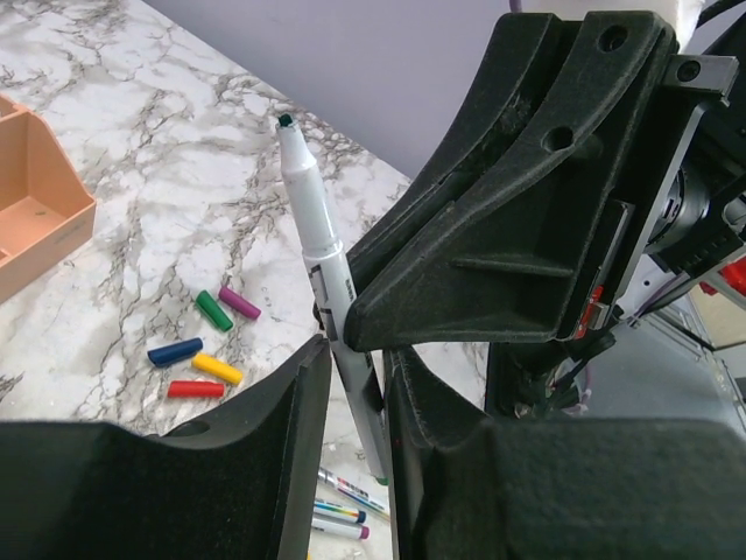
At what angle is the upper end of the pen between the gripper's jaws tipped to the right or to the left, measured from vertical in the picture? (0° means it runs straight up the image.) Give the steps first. Ends: upper (285, 114); lower (385, 482)
Result: 15° to the left
